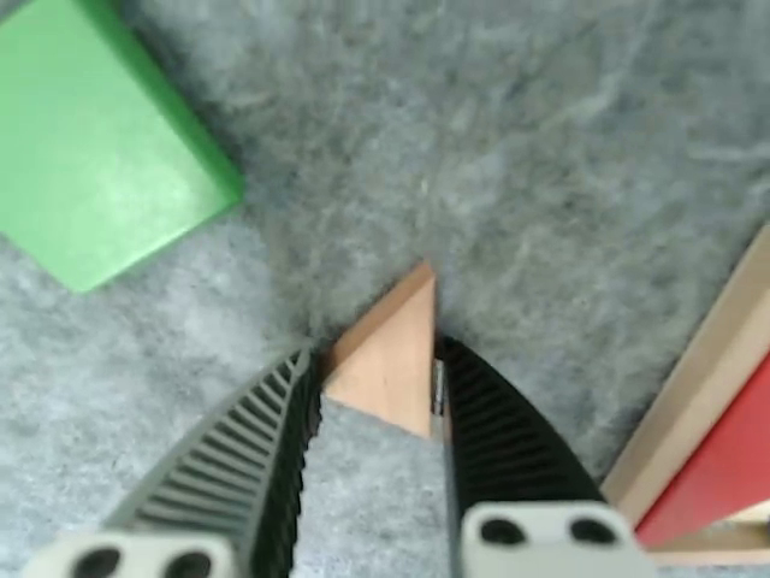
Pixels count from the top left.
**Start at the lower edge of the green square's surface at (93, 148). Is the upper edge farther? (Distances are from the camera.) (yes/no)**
No

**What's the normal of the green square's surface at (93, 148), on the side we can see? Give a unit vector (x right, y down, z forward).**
(0.06, 0.59, -0.81)

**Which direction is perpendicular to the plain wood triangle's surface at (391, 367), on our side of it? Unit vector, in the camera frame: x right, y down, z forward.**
(-0.04, 0.59, -0.81)

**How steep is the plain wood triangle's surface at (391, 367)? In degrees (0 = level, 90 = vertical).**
5 deg

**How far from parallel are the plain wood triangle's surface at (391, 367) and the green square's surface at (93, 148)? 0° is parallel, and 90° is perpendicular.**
5 deg

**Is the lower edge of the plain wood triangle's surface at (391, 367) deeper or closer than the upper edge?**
Deeper

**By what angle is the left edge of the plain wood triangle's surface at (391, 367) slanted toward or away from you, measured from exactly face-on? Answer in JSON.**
{"direction": "away", "degrees": 2}

